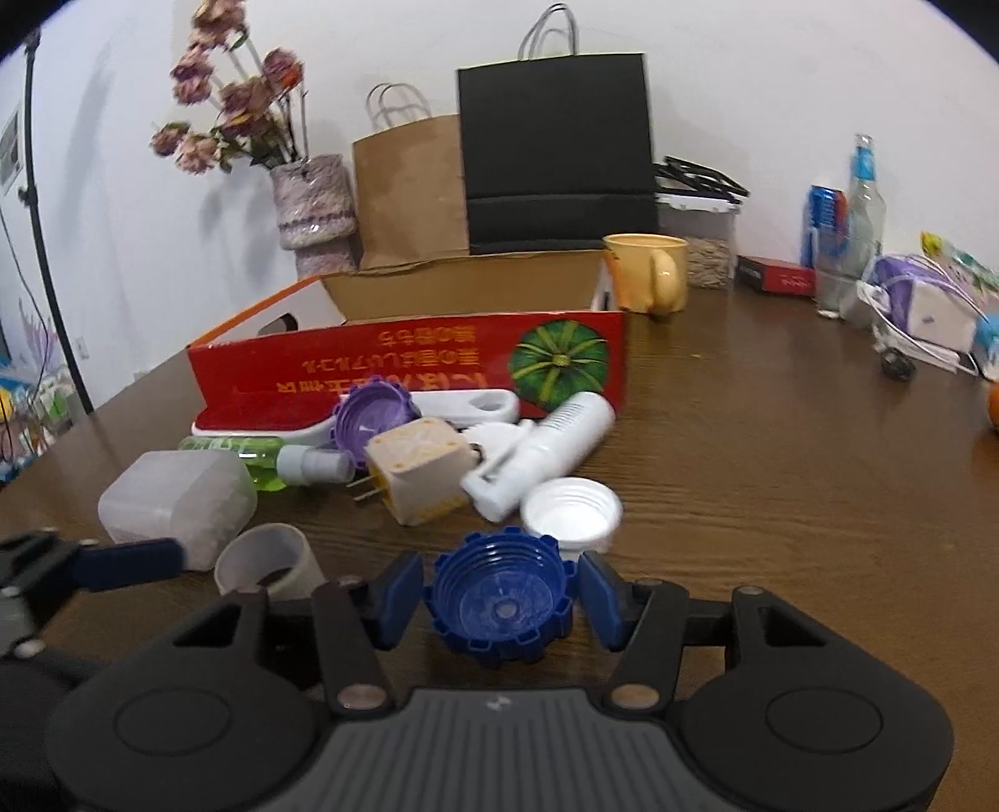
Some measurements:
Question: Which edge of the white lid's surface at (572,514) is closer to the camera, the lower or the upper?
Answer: lower

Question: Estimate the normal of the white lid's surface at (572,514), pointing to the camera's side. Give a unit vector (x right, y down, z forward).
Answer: (-0.08, -0.87, -0.49)

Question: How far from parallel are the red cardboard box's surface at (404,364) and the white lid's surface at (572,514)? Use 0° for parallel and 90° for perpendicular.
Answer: 88 deg

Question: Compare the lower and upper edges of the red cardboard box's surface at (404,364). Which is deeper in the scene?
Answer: lower

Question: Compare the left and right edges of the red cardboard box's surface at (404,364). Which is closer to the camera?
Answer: right

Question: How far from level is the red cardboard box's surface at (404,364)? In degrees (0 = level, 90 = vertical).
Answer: 90 deg

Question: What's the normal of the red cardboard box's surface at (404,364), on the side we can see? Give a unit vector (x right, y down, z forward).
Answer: (-0.15, 0.47, -0.87)

